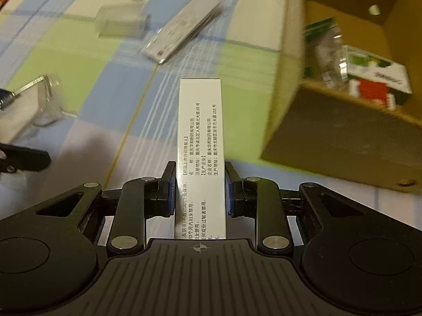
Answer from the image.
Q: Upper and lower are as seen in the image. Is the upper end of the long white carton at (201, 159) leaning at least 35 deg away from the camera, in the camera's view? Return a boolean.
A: false
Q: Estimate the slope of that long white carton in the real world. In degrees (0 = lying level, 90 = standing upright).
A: 5 deg
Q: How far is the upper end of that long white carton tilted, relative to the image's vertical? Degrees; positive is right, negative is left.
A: 0
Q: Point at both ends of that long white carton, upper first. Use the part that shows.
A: (201, 78) and (201, 240)
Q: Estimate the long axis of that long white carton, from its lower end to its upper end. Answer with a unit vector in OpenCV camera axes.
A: [-0.01, -0.96, 0.26]
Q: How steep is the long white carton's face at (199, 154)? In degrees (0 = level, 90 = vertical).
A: 6 deg
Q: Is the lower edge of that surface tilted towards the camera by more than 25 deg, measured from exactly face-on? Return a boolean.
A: false
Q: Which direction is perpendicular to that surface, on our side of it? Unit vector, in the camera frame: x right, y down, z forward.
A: [0.01, -0.26, -0.96]
